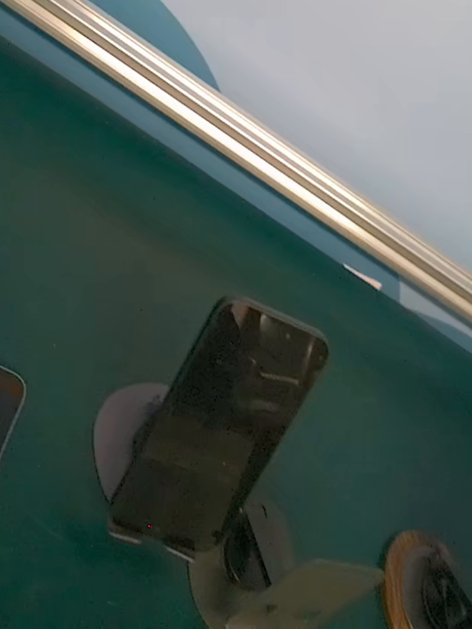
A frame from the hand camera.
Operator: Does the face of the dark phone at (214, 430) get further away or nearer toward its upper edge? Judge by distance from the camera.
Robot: nearer
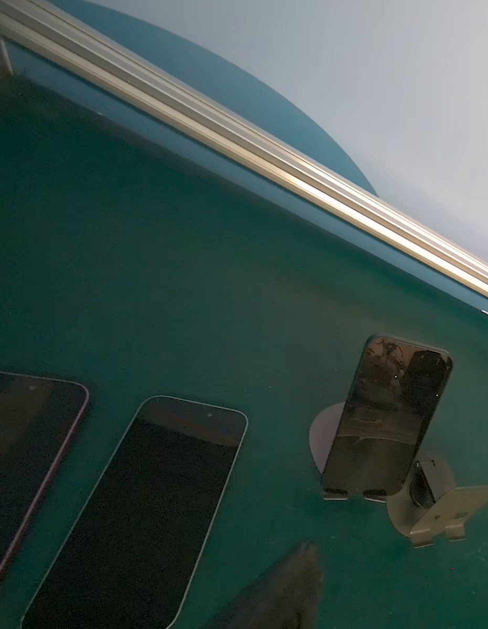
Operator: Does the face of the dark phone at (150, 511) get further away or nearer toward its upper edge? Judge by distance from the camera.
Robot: further away
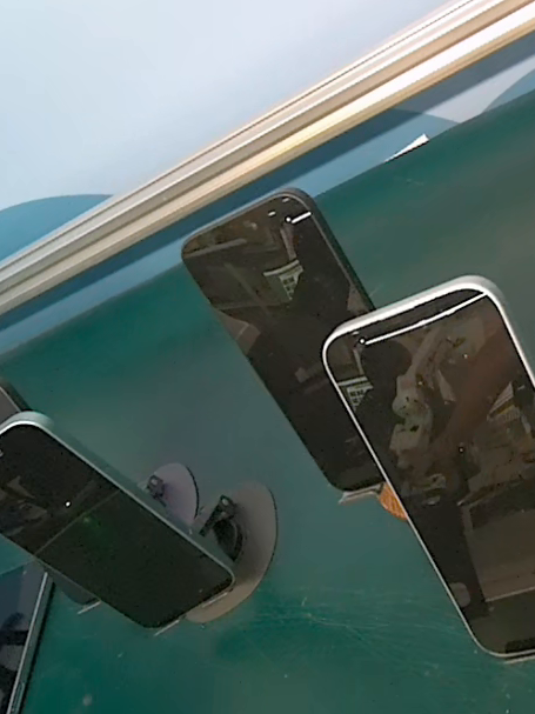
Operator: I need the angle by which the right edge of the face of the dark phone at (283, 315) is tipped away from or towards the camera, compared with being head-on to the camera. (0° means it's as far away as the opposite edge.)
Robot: 22 degrees towards the camera
